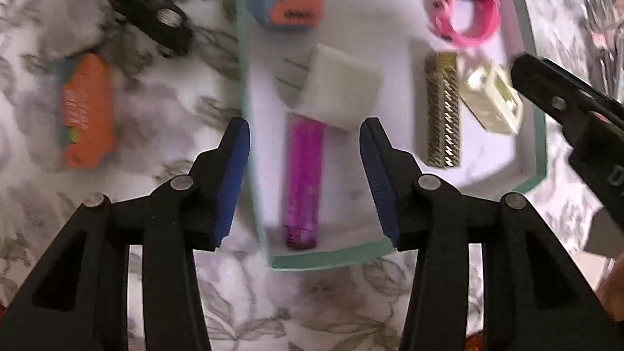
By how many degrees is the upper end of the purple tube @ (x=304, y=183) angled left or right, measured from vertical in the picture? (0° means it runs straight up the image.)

Right by 3°

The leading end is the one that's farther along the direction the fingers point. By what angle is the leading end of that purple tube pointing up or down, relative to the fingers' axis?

Up by 58°

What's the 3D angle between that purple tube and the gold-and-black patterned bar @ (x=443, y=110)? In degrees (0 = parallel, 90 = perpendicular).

6°

